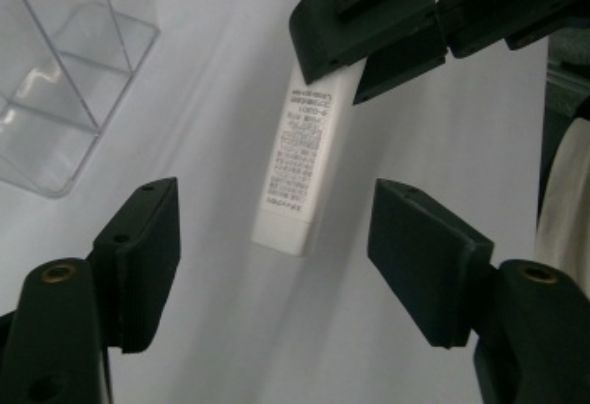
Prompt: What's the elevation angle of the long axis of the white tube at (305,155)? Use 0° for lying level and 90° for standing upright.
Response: 27 deg

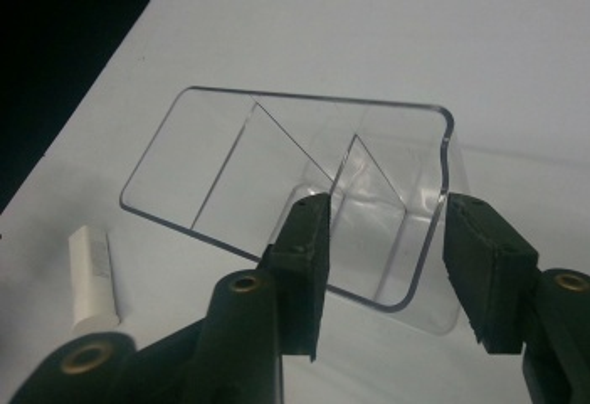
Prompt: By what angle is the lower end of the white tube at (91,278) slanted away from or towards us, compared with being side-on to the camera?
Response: towards by 43 deg

